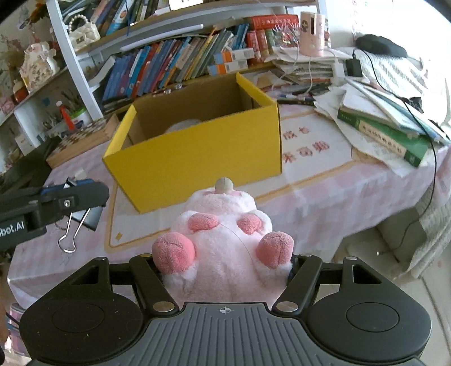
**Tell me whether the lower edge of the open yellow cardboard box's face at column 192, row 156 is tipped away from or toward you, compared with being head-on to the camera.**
Away

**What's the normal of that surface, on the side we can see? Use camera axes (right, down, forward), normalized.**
[0.20, 0.65, -0.74]

